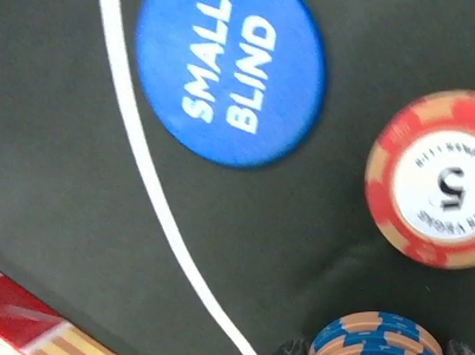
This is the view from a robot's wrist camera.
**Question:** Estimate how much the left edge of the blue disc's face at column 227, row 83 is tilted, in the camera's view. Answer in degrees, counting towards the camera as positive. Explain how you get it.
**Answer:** Normal (right, down, forward): x=-0.41, y=0.22, z=-0.89
Result: -25

